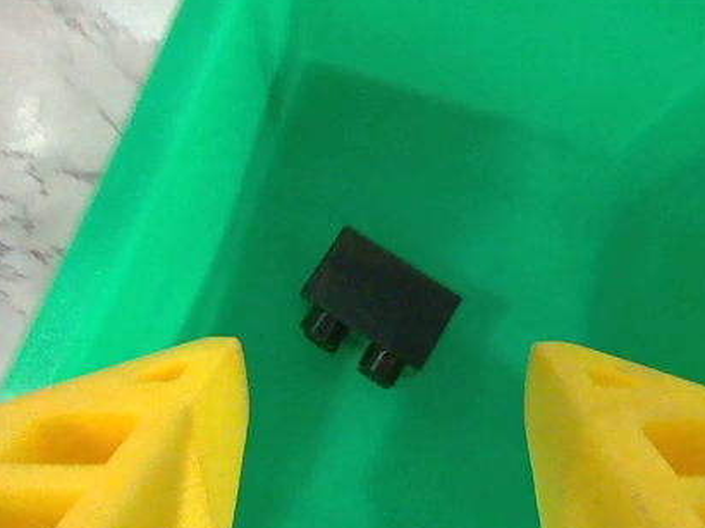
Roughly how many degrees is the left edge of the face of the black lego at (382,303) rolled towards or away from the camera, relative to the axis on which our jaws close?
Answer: 3 deg towards.
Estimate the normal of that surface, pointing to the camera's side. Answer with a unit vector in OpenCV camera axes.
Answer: x=0.00, y=-0.19, z=-0.98
